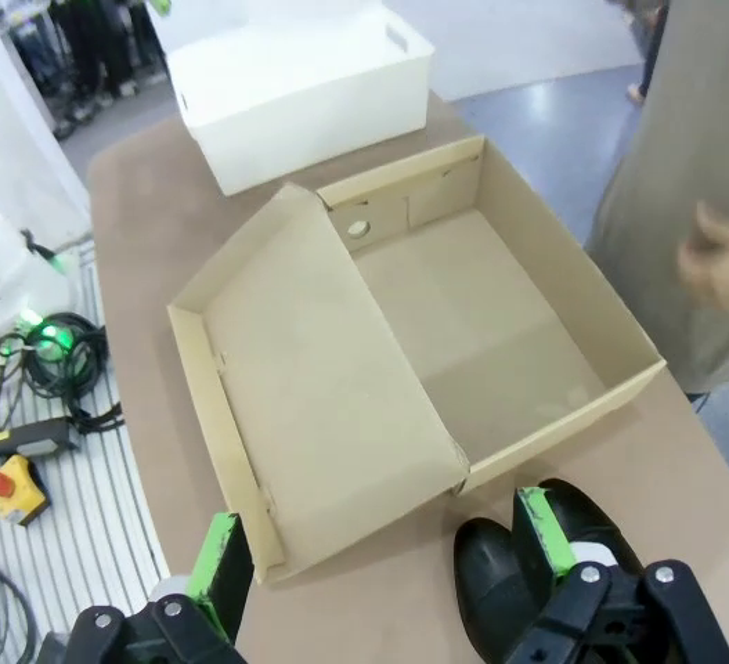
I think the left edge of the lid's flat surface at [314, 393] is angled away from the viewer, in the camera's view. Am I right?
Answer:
yes
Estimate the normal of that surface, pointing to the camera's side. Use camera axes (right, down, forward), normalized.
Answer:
[-0.59, -0.17, -0.79]
